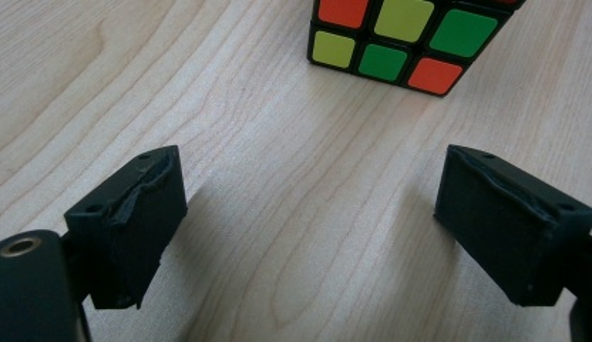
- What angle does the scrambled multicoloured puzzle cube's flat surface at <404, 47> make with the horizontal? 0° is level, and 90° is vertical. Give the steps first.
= Normal (right, down, forward): (-0.28, 0.85, -0.45)
Up: (0.03, -0.42, -0.91)
Result: 87°.
